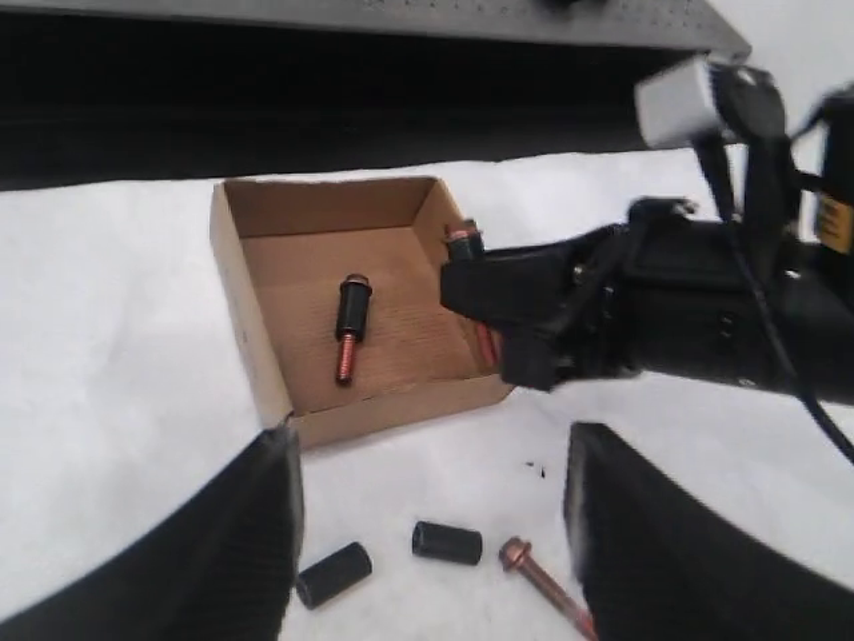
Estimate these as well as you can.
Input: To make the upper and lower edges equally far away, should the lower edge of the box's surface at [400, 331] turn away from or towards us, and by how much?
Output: turn it 34° away from us
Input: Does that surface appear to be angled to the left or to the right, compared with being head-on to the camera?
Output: right
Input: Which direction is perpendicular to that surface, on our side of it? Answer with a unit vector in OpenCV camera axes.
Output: x=0.33, y=-0.55, z=-0.77
